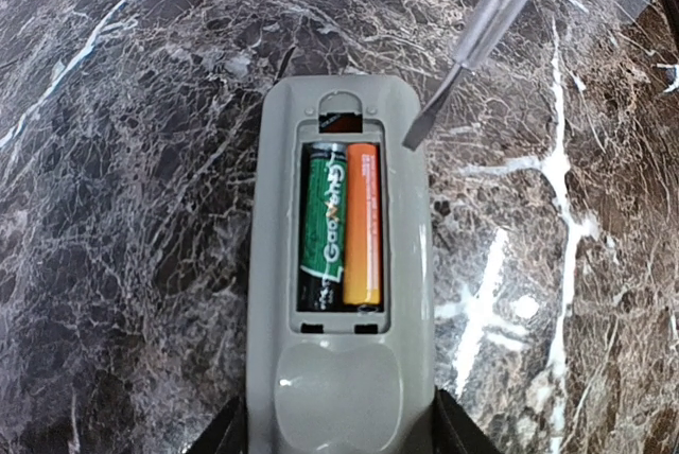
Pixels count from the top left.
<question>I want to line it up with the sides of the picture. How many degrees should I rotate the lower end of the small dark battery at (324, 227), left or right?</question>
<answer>turn it 4° right</answer>
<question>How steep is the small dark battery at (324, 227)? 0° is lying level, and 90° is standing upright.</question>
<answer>3°</answer>
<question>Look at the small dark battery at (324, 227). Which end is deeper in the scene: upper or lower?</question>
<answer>upper</answer>
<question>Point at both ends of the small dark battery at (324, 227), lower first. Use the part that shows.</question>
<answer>(318, 312) and (330, 143)</answer>
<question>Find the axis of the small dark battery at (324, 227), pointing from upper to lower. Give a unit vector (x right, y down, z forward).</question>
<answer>[-0.06, 0.97, -0.22]</answer>
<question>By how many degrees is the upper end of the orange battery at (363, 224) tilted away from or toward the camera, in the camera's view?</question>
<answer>16° away</answer>
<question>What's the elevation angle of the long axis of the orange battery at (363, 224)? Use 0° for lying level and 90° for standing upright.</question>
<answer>2°</answer>
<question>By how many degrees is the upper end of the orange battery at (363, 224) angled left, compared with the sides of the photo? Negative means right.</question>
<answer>-2</answer>
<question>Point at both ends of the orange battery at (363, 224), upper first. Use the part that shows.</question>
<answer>(366, 143) and (360, 305)</answer>
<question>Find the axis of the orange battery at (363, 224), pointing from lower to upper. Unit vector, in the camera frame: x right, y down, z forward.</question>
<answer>[0.05, -0.97, 0.24]</answer>
